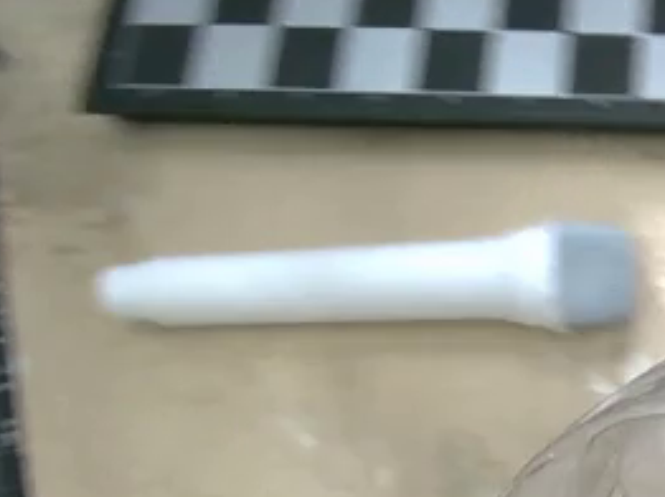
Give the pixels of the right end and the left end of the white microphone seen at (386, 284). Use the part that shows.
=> (637, 273) and (98, 298)
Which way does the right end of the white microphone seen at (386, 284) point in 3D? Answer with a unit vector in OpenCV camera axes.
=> [0.90, -0.07, -0.44]
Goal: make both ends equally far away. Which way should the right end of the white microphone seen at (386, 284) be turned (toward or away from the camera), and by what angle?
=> turn it away from the camera by 25 degrees
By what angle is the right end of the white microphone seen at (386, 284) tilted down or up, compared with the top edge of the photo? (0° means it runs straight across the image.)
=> up by 3 degrees
